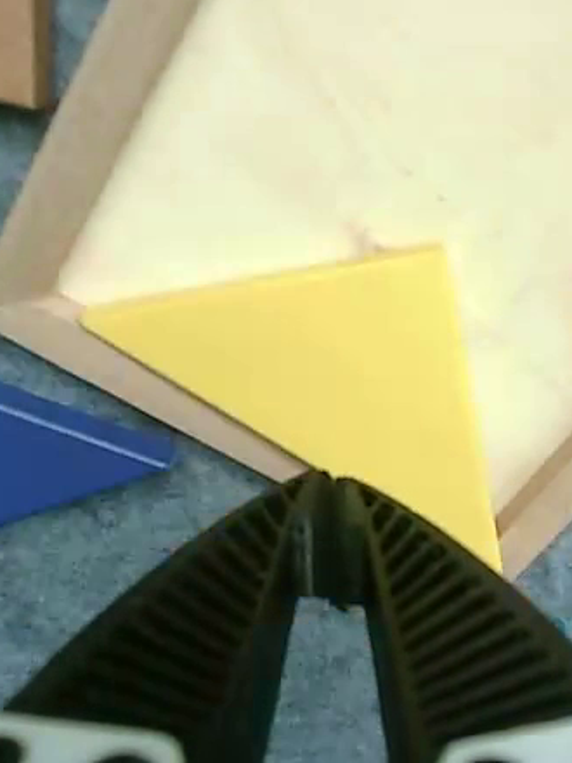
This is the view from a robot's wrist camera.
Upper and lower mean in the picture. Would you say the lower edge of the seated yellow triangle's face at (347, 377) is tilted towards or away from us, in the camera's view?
away from us
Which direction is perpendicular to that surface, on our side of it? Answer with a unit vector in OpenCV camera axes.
[-0.12, 0.47, -0.88]
